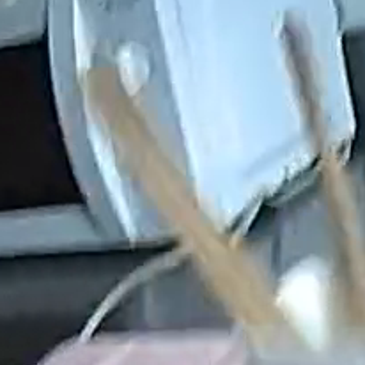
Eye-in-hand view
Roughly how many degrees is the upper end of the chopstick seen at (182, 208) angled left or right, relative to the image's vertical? 35° left
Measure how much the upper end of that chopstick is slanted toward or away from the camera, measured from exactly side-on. 7° toward
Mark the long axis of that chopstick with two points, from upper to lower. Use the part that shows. (84, 70) and (281, 346)
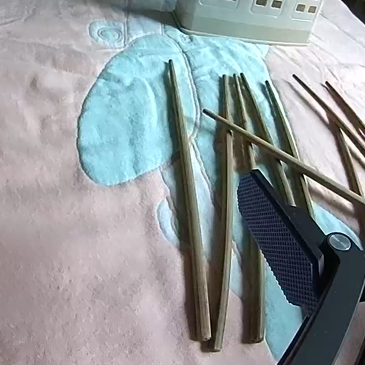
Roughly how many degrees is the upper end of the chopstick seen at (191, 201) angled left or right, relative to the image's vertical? 7° left
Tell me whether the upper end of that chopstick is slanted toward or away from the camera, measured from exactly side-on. away
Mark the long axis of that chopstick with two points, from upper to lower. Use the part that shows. (169, 59) and (203, 340)
